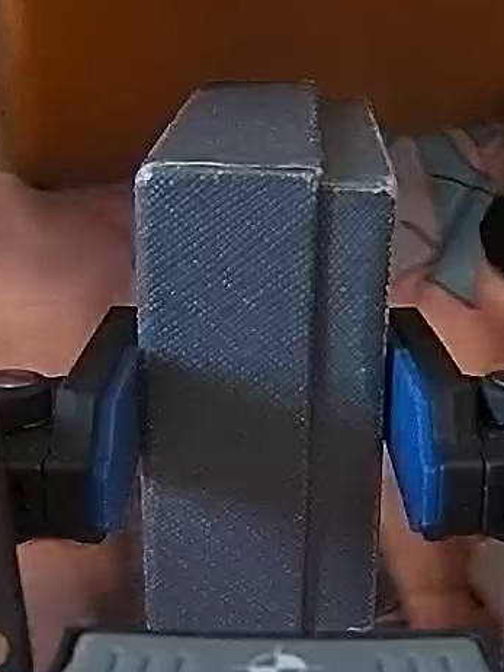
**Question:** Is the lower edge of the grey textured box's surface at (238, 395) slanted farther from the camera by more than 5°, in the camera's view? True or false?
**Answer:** true

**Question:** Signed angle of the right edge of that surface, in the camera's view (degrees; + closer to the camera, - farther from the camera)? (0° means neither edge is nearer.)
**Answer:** 6

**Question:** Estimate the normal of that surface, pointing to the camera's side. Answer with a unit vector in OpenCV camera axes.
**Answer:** x=-0.08, y=0.33, z=-0.94

